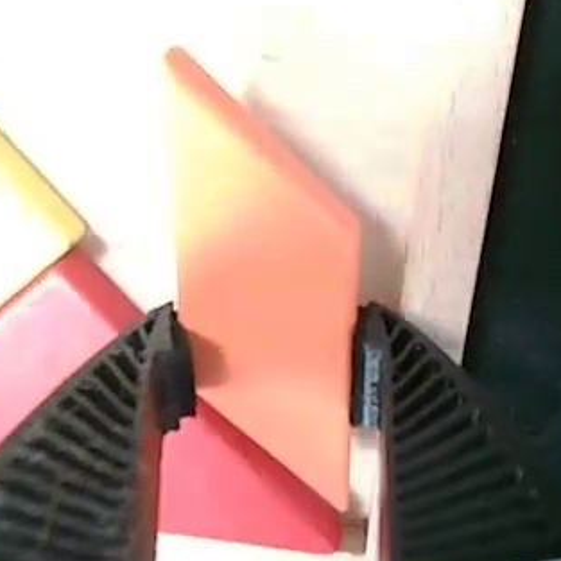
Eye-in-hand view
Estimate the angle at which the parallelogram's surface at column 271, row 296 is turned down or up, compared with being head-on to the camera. 30° down.
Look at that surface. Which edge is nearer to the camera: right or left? The right edge.
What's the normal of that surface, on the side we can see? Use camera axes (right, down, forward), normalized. (-0.14, 0.47, -0.87)
